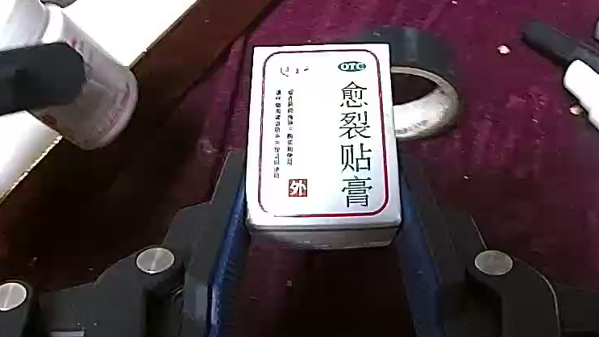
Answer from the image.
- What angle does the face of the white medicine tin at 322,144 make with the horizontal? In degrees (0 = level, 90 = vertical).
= 14°
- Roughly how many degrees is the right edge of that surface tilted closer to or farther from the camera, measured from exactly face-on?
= 4° closer to the camera
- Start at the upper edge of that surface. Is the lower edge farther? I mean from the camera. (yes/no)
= No
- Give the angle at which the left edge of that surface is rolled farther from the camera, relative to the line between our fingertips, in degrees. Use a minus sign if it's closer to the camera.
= 4
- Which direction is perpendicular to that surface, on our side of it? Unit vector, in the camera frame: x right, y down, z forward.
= x=-0.10, y=-0.29, z=-0.95
